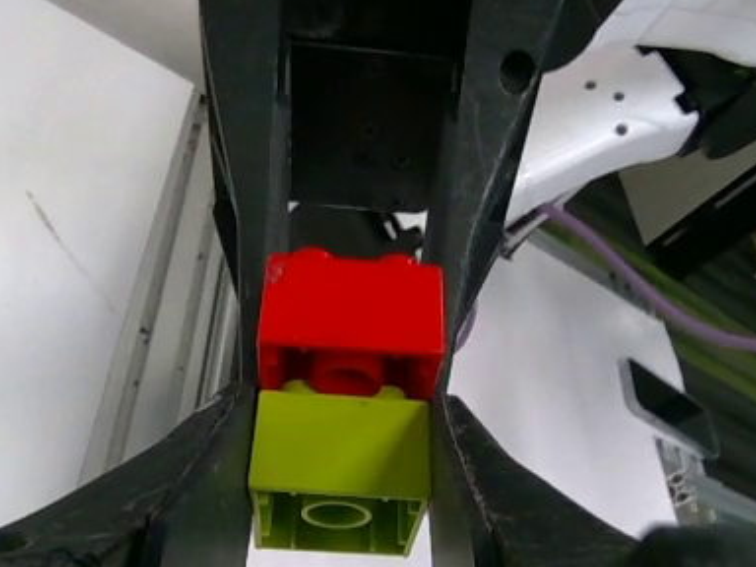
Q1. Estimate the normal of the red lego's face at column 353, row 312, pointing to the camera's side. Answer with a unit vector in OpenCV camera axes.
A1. [0.08, -0.58, -0.81]

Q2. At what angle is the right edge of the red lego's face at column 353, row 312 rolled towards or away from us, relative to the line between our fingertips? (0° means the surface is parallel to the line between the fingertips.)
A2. 4° away

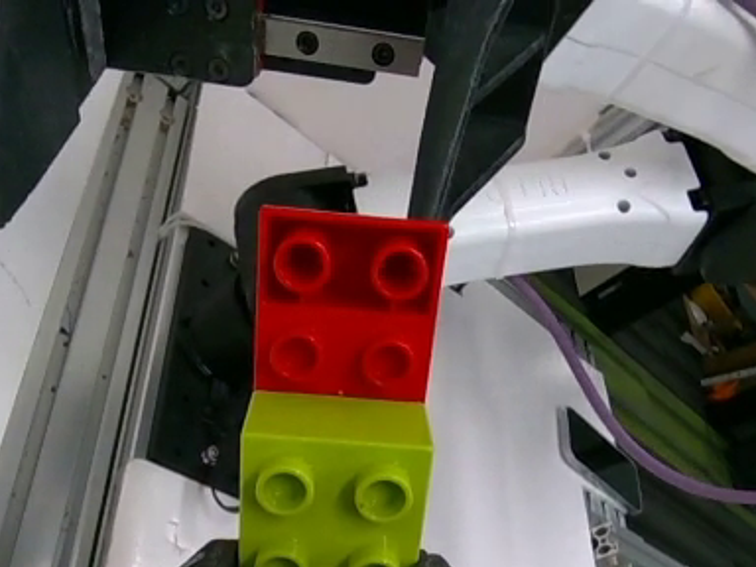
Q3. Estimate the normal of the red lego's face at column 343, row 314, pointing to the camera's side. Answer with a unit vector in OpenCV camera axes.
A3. [-0.01, 0.14, -0.99]

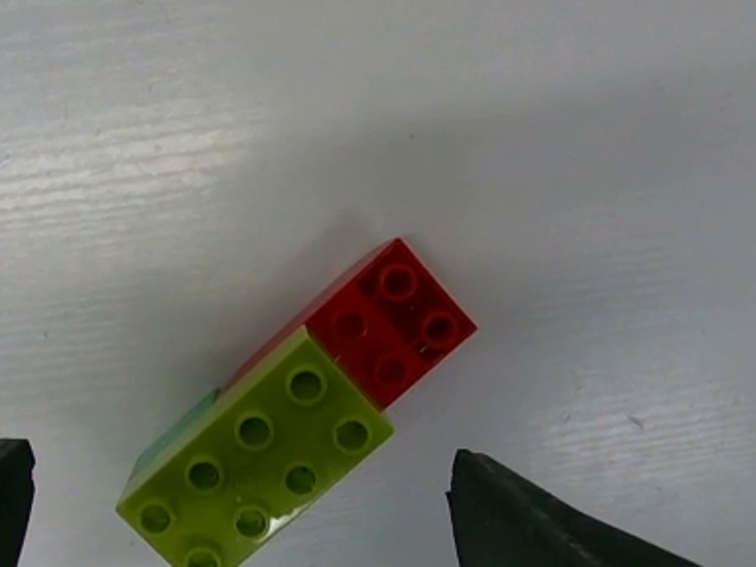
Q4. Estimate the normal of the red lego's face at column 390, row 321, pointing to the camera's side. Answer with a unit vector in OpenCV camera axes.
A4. [0.20, 0.08, -0.98]

